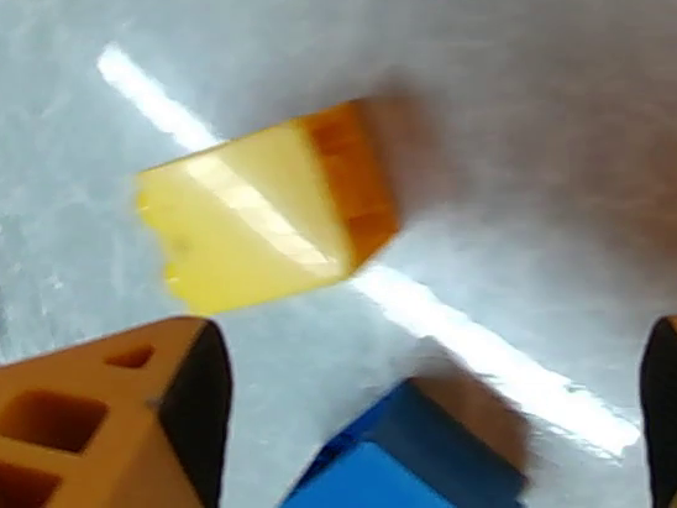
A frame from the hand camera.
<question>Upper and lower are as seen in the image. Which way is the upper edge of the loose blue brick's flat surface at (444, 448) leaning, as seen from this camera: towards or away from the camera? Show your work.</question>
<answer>Normal (right, down, forward): [0.63, -0.65, -0.43]
Result: away from the camera</answer>
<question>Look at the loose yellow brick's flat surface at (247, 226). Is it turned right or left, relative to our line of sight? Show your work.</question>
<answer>Normal (right, down, forward): [-0.31, 0.23, -0.92]
Result: left</answer>
